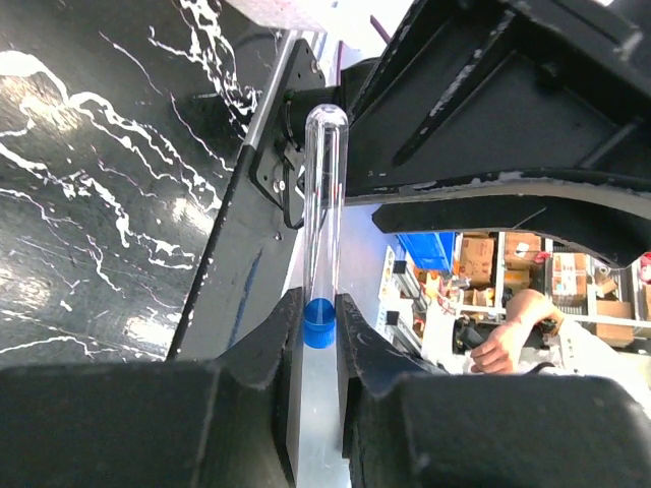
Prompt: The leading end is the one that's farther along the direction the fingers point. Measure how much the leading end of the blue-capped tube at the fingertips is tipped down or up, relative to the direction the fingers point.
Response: 58 degrees up

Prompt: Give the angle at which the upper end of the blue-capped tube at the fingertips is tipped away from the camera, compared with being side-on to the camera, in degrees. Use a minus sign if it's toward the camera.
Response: -16

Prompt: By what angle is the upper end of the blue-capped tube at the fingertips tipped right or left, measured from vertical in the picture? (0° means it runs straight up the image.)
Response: 3 degrees right

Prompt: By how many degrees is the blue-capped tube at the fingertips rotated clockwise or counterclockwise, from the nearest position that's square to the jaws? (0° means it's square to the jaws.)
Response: 3 degrees clockwise

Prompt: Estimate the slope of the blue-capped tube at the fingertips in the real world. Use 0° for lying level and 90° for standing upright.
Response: 9 degrees

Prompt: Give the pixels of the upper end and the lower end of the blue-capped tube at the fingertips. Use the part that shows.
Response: (330,105) and (318,348)

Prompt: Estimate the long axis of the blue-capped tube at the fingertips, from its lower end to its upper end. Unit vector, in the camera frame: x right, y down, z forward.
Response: [0.05, -0.96, -0.29]

